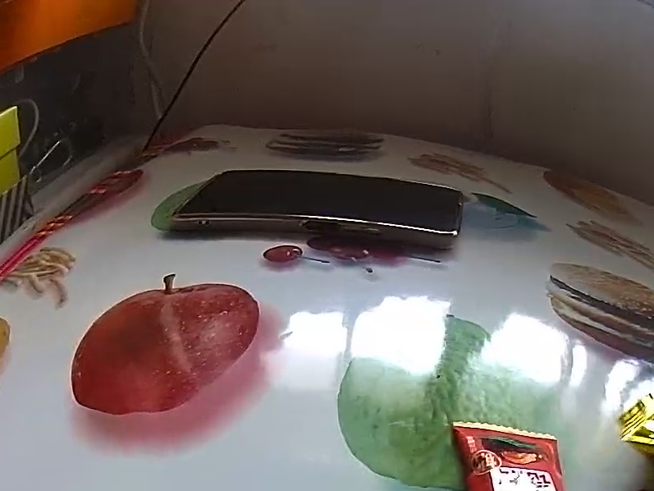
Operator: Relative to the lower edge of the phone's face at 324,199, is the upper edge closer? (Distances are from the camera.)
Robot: no
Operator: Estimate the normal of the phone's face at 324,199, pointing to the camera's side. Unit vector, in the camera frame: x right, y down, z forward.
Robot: [0.01, -0.86, -0.50]
